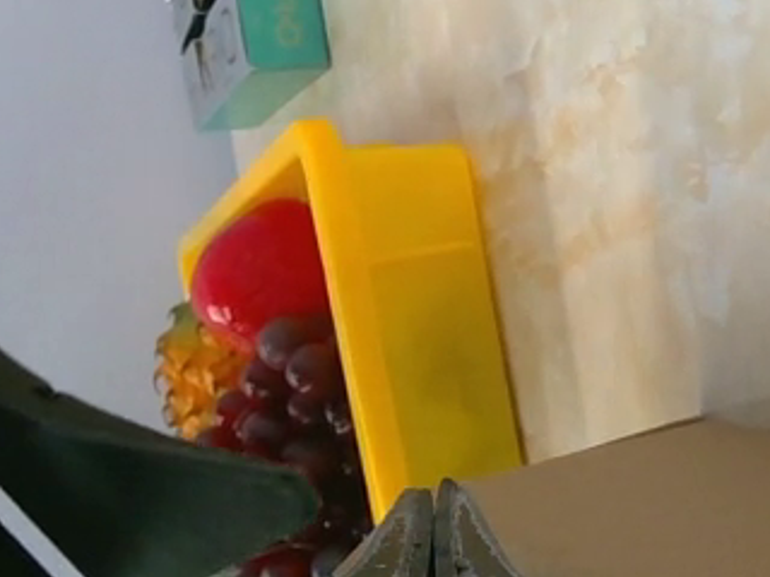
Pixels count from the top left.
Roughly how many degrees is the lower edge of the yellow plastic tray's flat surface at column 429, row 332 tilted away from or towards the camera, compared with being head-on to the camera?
towards by 4°
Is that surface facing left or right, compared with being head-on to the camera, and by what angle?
right by 32°
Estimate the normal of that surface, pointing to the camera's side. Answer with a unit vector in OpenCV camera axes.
x=0.49, y=-0.09, z=-0.87
